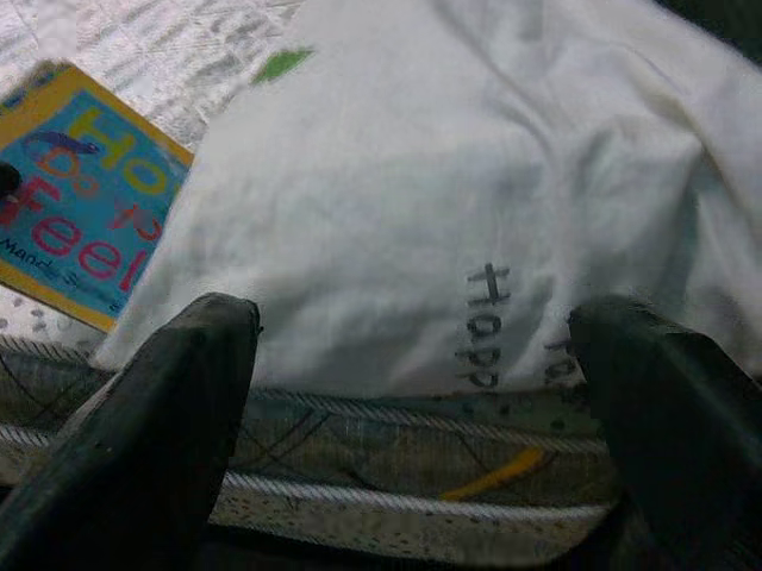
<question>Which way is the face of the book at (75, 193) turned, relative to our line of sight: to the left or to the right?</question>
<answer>Right</answer>
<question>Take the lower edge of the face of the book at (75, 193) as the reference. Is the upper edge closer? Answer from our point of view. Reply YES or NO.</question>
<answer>NO</answer>
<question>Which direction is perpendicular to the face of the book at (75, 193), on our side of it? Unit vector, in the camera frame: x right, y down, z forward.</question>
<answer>[0.64, -0.35, -0.69]</answer>
